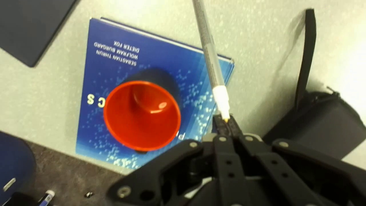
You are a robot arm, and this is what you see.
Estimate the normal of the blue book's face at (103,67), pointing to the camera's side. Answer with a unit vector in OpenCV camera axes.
(-0.07, 0.39, -0.92)
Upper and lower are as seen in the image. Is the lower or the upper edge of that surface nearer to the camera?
The upper edge
